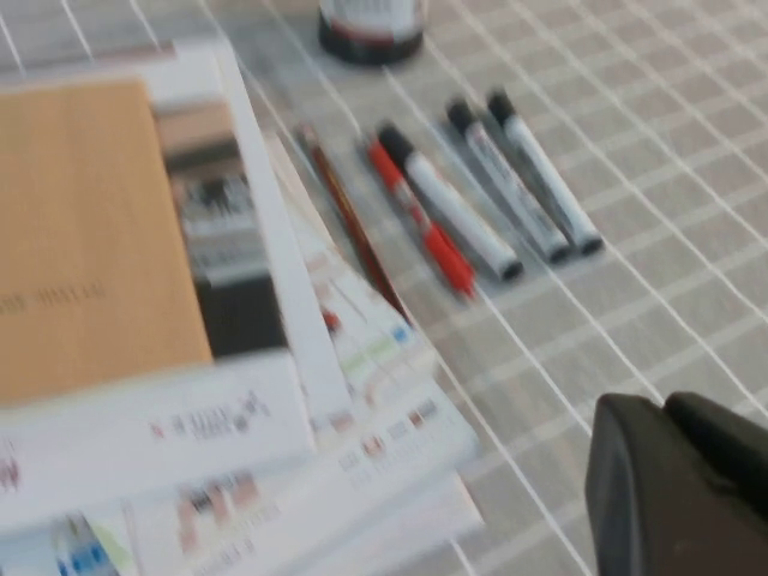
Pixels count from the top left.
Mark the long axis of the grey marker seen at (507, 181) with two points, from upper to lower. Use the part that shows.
(452, 102) and (562, 260)
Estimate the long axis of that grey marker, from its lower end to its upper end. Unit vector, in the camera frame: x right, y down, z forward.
[-0.39, -0.76, 0.52]
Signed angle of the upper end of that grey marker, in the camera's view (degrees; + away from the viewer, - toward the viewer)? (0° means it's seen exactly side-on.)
34
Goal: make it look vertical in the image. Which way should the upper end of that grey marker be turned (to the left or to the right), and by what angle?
Turn it to the right by 35 degrees.
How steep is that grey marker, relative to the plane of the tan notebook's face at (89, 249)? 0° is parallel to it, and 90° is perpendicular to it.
2 degrees.
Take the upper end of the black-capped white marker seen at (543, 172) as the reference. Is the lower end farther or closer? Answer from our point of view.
Closer.
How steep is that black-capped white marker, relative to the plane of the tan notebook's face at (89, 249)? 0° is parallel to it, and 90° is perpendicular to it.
0 degrees.
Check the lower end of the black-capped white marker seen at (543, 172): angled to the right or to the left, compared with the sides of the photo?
To the right.
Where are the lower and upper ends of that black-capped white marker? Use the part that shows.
(593, 253) and (493, 91)
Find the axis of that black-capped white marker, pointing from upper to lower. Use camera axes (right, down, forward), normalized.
[0.33, 0.79, -0.52]
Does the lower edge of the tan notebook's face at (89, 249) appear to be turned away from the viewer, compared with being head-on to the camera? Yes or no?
No.
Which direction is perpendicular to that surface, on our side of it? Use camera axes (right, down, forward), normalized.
[0.15, -0.58, -0.80]
